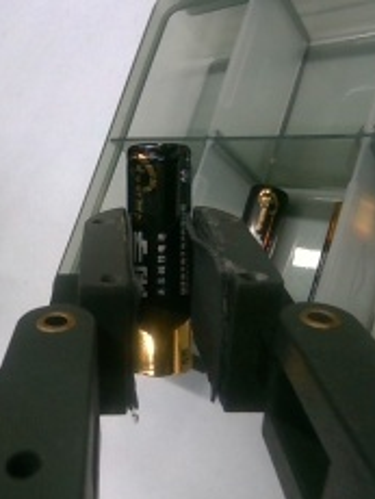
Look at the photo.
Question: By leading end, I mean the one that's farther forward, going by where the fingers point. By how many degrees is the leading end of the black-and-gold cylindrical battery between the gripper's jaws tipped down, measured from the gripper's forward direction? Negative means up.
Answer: -75

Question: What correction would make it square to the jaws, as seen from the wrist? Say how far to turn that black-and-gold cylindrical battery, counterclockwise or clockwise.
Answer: turn it 4 degrees clockwise

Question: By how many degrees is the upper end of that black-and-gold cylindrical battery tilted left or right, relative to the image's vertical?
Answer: 4 degrees left

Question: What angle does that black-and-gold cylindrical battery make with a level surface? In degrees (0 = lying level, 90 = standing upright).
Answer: 23 degrees

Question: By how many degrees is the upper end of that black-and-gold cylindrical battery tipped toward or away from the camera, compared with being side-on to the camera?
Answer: 4 degrees toward the camera

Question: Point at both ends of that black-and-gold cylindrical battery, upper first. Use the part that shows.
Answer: (155,143) and (170,374)

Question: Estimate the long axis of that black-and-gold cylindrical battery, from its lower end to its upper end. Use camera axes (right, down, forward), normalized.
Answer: [-0.06, -1.00, -0.04]

